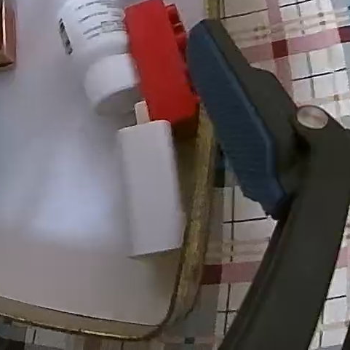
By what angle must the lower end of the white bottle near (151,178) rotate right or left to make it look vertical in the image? turn it 8° left
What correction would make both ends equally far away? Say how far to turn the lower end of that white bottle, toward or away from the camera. turn it 17° away from the camera
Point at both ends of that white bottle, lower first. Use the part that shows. (161,253) and (140,102)
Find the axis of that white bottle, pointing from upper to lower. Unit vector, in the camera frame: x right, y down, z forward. x=0.18, y=0.94, z=-0.28
